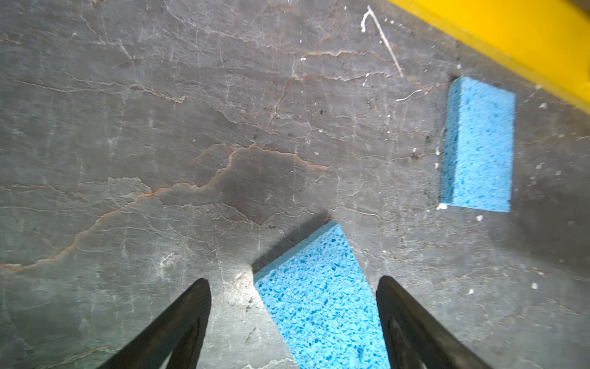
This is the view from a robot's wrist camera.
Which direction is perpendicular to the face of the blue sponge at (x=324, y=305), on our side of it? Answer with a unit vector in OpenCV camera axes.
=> x=0.25, y=0.00, z=-0.97
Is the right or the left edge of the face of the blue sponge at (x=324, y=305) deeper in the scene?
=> Right.
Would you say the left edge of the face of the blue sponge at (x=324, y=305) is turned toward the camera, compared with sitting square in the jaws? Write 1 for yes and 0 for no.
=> 1
